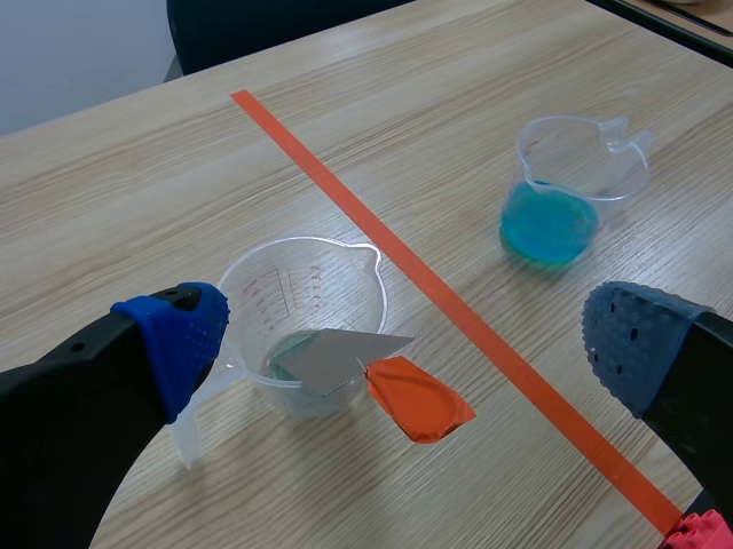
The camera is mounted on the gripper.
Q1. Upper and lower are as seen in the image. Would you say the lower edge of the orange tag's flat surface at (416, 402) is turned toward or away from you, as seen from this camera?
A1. Toward me

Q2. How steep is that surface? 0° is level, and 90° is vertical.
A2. 35 deg

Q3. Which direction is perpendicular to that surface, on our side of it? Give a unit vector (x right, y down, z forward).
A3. x=-0.39, y=-0.81, z=-0.44

